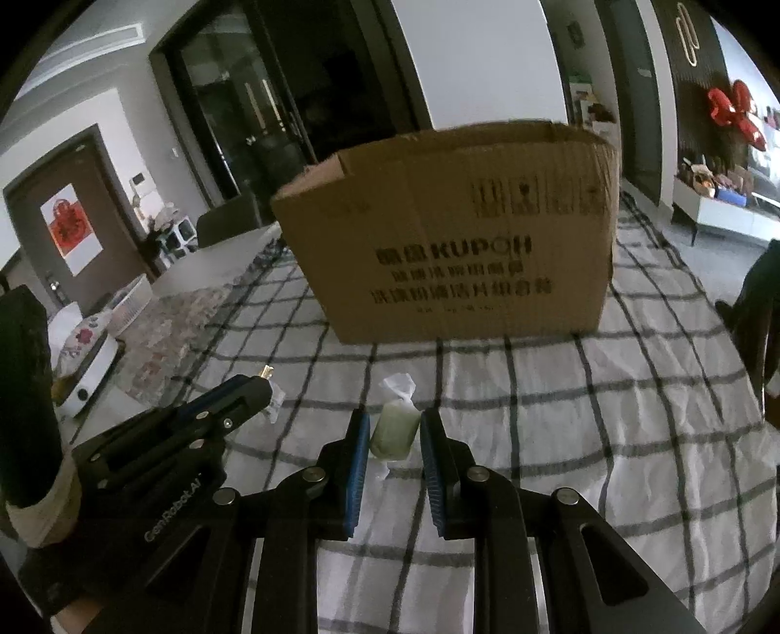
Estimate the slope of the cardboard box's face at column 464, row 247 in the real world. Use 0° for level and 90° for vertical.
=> 88°
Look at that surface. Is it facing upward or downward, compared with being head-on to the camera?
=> downward
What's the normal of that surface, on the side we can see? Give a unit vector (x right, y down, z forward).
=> (-0.21, 0.69, -0.69)
